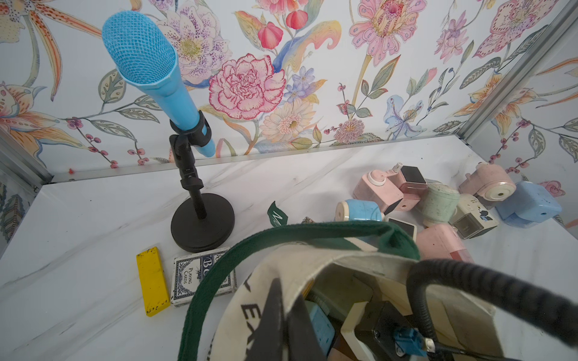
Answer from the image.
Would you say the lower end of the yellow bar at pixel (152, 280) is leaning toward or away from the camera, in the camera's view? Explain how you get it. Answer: Ends: lower (158, 313); upper (146, 249)
Axis, upper to lower (right, down, forward): [0.54, 0.69, -0.48]
Result: toward
